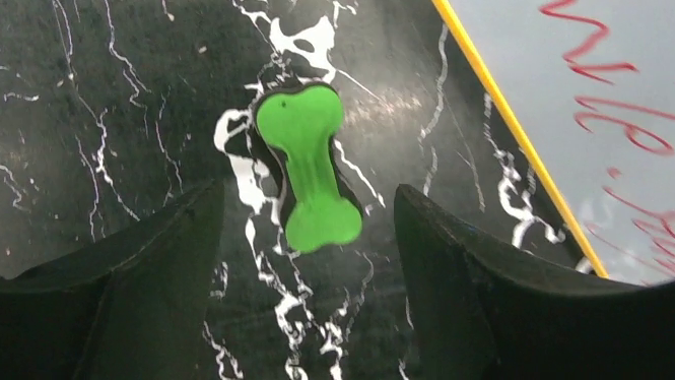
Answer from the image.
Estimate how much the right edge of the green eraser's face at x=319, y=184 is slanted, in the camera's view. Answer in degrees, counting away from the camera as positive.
8

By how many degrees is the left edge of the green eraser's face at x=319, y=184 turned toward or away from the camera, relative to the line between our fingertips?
toward the camera by 6 degrees

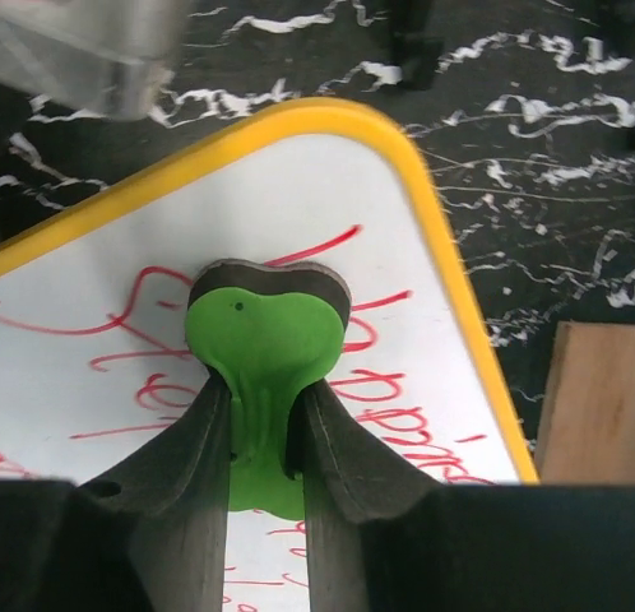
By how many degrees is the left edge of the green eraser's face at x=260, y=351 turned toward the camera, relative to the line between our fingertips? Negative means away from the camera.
-8

